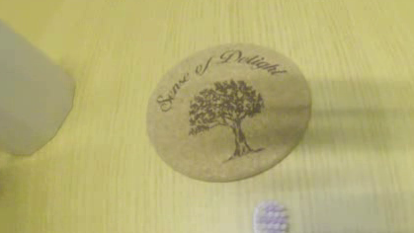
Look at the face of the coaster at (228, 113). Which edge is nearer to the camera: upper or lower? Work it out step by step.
Normal (right, down, forward): (-0.28, -0.42, -0.87)
Result: lower
